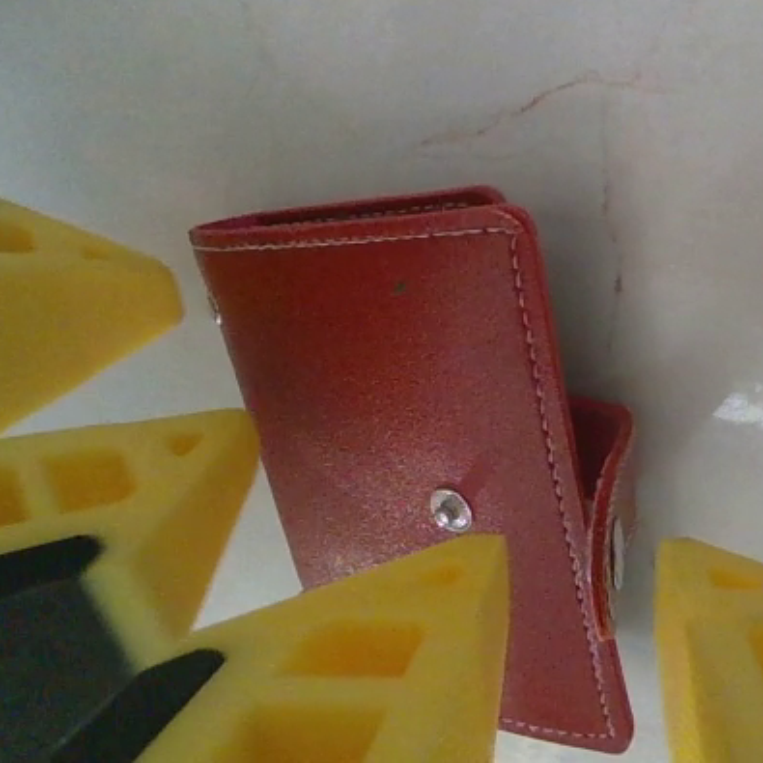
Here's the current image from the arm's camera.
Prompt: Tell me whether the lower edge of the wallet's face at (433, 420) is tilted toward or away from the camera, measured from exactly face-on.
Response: away

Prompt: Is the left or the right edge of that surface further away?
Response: left

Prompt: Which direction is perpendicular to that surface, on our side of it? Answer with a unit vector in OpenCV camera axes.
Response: x=-0.59, y=0.40, z=-0.70

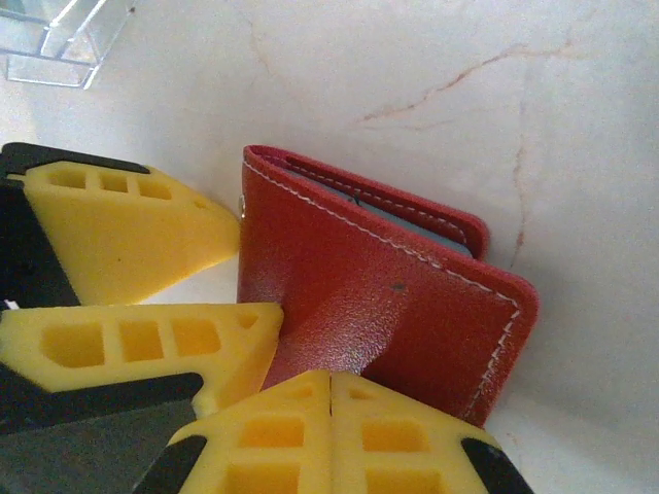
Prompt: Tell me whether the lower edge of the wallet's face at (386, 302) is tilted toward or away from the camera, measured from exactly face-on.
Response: away

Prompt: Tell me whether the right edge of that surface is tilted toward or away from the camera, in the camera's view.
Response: toward

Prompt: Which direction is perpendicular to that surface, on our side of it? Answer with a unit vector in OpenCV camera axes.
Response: x=-0.67, y=0.25, z=-0.70

